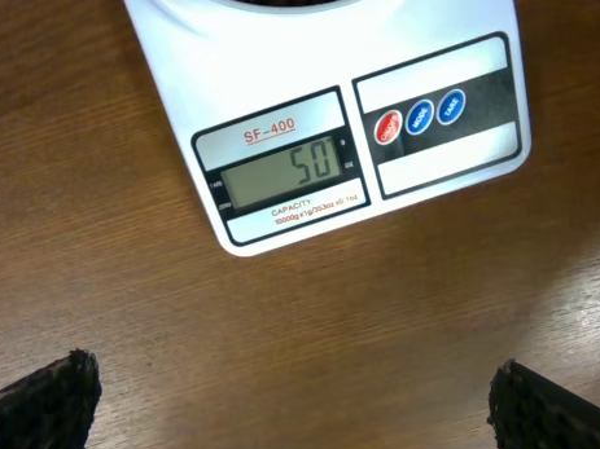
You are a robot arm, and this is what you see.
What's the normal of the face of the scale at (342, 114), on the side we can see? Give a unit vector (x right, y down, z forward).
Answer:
x=0.06, y=0.30, z=-0.95
